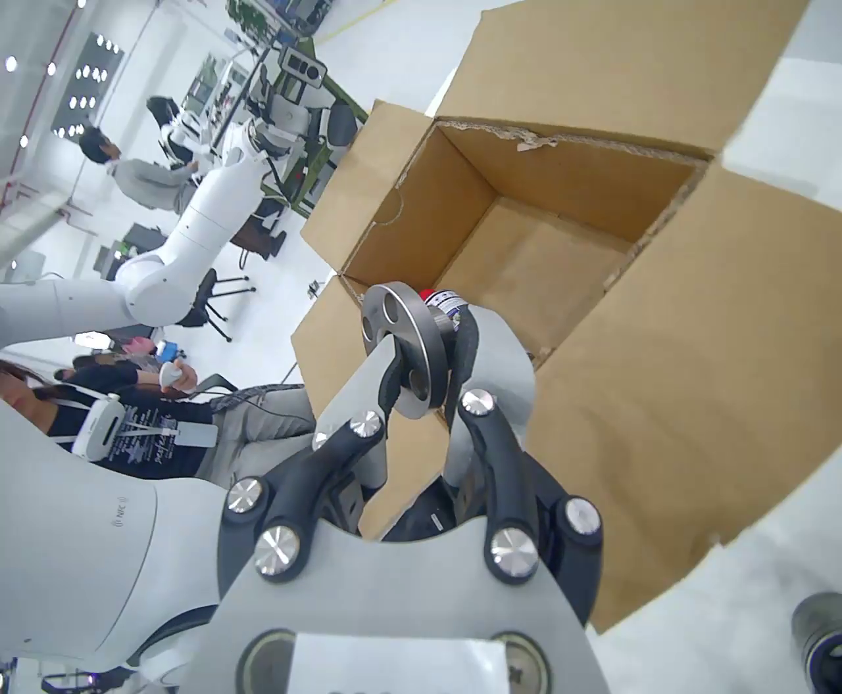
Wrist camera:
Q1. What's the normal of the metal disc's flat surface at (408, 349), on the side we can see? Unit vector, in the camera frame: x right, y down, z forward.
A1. (-0.81, 0.22, -0.54)

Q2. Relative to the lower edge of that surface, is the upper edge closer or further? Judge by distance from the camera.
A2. Closer

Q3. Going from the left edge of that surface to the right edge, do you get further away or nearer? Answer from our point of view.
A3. Nearer

